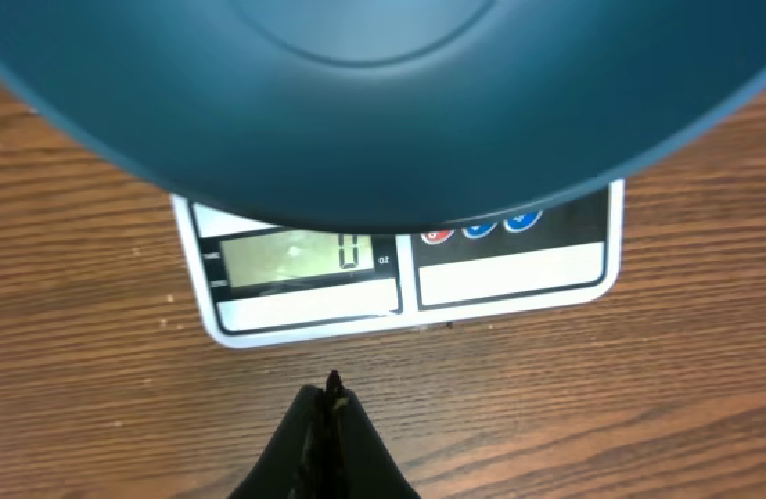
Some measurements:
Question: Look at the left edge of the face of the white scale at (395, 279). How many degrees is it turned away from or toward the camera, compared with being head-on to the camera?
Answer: toward by 8°

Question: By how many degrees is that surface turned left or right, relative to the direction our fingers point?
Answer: 0°

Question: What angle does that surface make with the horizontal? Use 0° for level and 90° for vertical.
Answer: 7°

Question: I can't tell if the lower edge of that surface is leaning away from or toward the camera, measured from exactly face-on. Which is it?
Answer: away

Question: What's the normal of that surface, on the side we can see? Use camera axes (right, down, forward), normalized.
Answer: x=0.10, y=0.31, z=-0.94

